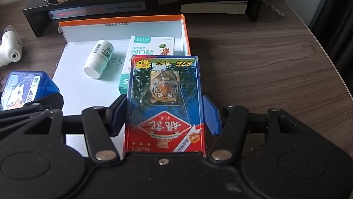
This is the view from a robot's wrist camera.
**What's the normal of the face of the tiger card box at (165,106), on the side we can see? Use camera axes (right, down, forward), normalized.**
x=0.07, y=-0.39, z=-0.92

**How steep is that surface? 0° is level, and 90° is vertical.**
8°

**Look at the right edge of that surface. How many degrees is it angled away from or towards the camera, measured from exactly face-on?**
1° away

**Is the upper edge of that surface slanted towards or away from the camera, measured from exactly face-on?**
Away

